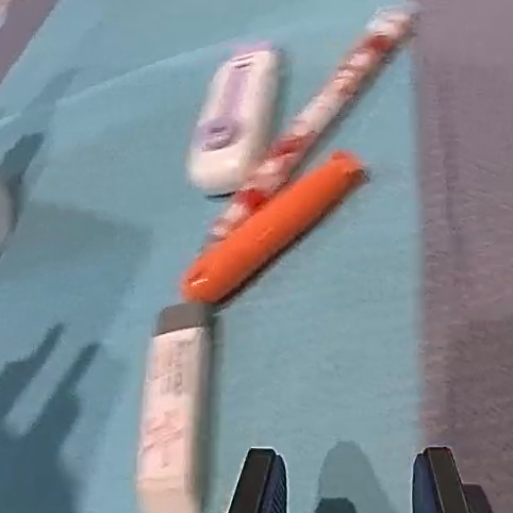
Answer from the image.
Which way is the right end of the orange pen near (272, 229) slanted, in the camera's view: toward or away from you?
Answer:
Away from me.
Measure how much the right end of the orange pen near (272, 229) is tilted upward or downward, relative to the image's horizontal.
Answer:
Upward by 39°.
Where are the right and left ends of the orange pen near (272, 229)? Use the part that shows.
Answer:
(359, 159) and (186, 299)
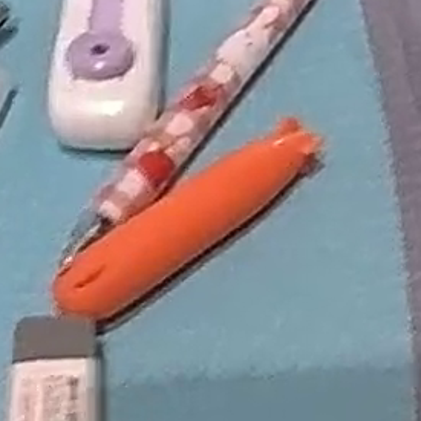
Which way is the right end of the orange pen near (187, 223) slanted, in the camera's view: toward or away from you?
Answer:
Away from me.
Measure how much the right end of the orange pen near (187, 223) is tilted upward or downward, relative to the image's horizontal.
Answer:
Upward by 35°.
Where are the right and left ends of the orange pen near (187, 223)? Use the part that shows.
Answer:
(314, 134) and (58, 311)
